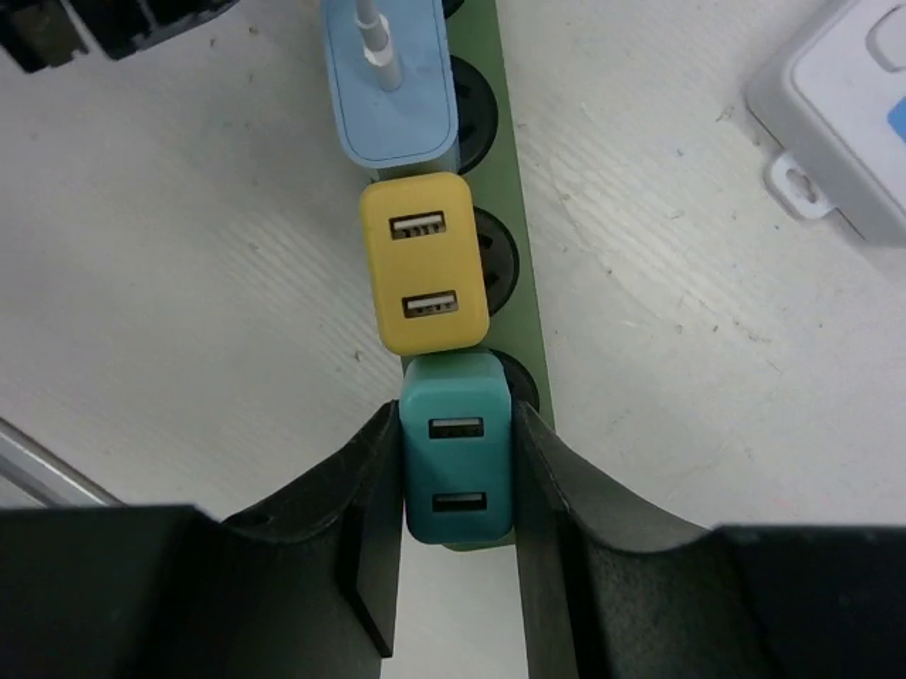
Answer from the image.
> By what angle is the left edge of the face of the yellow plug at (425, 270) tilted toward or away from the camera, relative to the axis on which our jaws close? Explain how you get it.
Normal (right, down, forward): [0.03, 0.13, -0.99]
Line between the fingertips: [1.00, 0.00, -0.02]
Result: toward by 3 degrees
